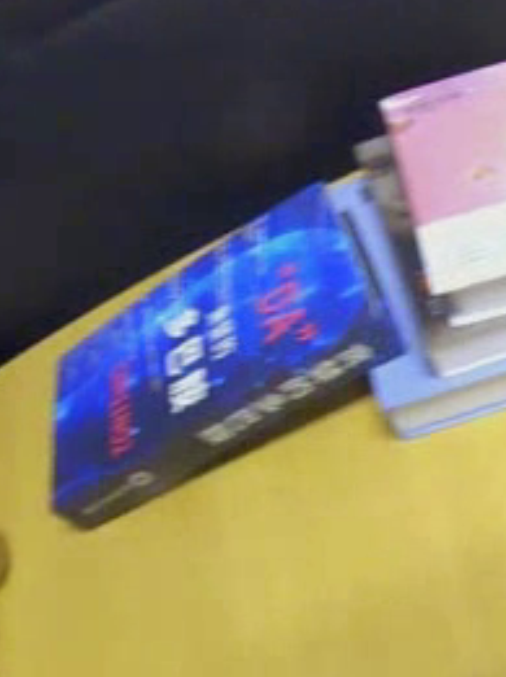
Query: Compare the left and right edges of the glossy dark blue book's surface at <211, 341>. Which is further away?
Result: left
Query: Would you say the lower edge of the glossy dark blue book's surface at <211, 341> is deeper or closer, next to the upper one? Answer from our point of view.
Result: closer
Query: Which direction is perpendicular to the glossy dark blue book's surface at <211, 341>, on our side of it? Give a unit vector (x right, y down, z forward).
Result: [-0.62, -0.56, -0.55]
